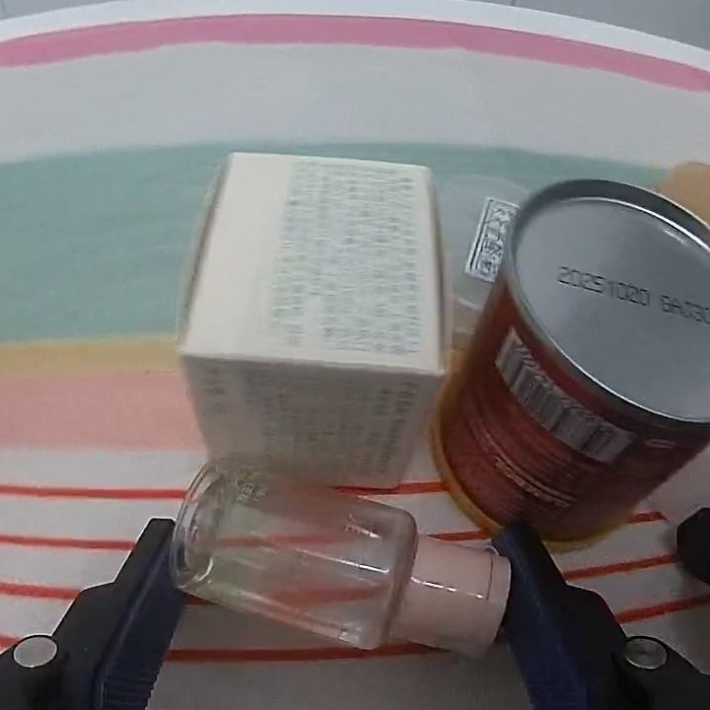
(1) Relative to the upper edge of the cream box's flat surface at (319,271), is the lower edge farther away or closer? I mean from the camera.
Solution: closer
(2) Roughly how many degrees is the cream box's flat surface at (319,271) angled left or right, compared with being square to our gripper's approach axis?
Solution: 4 degrees right
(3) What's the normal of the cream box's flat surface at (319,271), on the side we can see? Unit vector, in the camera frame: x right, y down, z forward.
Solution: (0.08, -0.53, -0.84)
